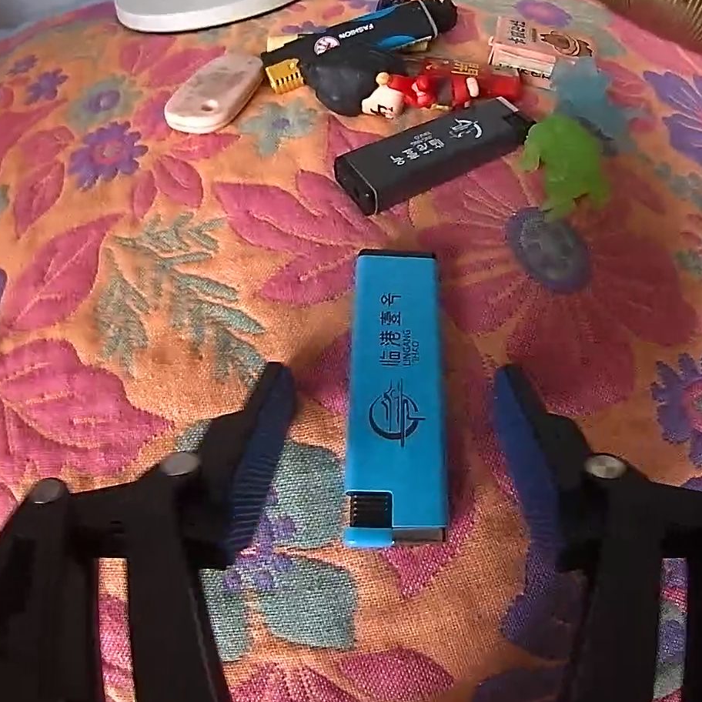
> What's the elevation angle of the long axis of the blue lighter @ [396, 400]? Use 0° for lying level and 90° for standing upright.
1°
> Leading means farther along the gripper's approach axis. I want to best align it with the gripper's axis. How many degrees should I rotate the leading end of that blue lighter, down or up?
turn it down by 37°
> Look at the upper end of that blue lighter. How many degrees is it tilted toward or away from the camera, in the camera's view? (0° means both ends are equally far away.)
away from the camera by 22°
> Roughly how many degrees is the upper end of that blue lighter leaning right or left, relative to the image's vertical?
0°
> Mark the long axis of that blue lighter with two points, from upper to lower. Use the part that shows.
[396, 250] and [395, 548]
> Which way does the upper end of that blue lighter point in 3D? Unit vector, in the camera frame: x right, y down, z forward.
x=0.05, y=-0.90, z=0.43
